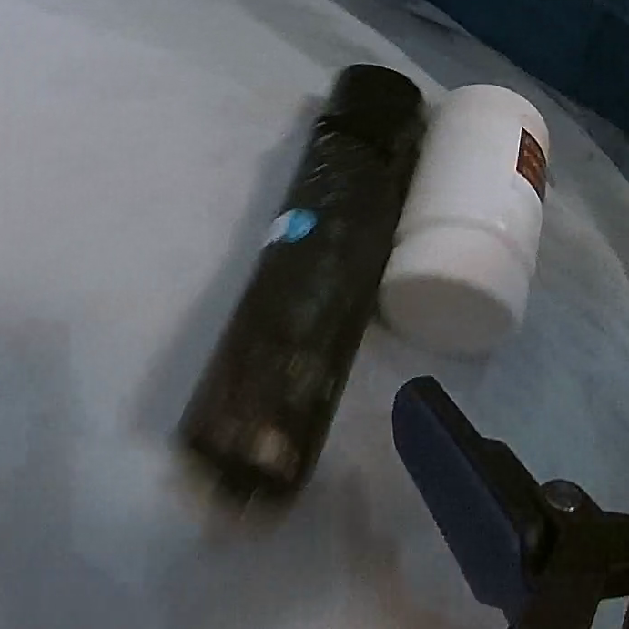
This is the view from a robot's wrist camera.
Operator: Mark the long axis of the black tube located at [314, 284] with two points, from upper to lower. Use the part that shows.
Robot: [389, 69] and [223, 493]
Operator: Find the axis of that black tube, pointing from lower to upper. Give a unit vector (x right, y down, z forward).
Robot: [0.31, -0.81, 0.49]
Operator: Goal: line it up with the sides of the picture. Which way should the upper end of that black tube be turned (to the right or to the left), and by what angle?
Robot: turn it left by 21 deg
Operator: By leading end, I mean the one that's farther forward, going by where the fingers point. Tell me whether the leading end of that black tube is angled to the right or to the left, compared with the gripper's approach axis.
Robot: right
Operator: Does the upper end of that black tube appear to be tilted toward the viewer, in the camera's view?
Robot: no
